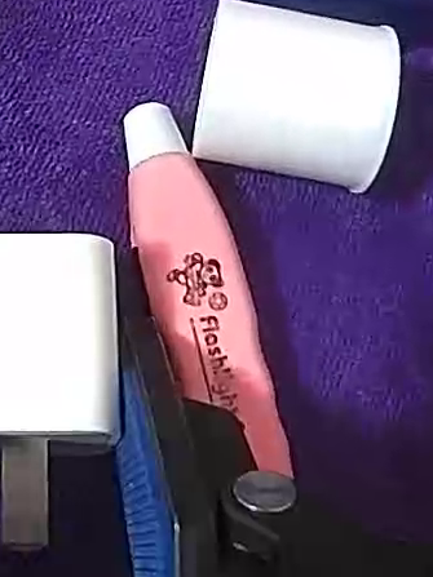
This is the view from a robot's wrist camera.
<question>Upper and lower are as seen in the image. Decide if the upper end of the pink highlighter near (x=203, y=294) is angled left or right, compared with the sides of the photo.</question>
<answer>Left</answer>
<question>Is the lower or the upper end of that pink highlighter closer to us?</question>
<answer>Lower</answer>
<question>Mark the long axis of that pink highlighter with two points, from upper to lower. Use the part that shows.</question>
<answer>(x=133, y=107) and (x=268, y=482)</answer>
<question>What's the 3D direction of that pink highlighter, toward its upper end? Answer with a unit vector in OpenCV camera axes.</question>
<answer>[-0.34, -0.89, 0.30]</answer>
